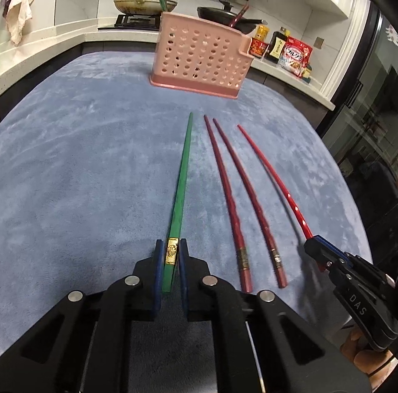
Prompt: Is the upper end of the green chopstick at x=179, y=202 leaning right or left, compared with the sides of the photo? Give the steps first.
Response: Ends: upper x=191, y=112; lower x=165, y=292
Result: Right

